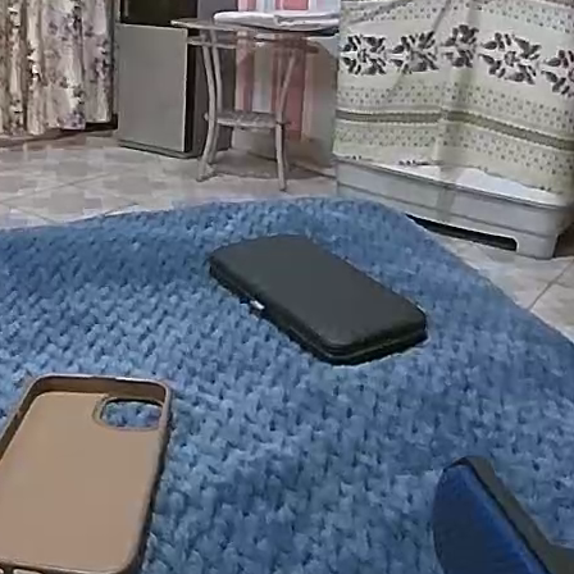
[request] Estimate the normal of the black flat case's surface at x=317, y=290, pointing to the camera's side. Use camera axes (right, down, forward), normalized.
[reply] x=0.06, y=-0.89, z=-0.45
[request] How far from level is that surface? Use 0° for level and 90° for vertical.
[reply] 3°.
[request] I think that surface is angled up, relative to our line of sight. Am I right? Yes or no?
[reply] Yes.
